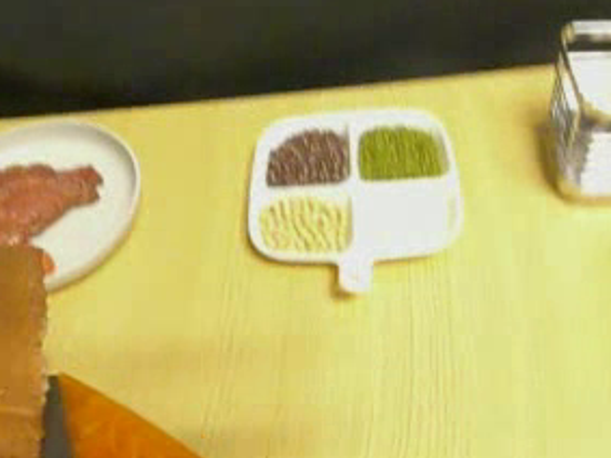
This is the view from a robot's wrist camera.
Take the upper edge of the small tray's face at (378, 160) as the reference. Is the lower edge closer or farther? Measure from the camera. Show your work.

Normal (right, down, forward): [-0.06, -0.64, -0.76]
Result: closer

